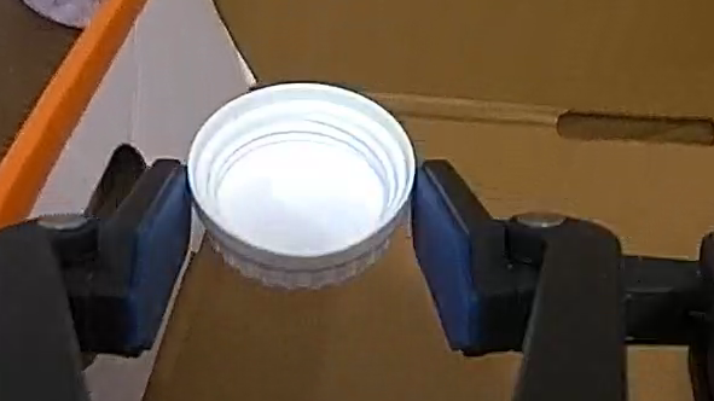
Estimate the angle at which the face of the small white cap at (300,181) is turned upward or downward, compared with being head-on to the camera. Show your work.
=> Normal (right, down, forward): (0.05, -0.53, -0.85)
Result: 33° up
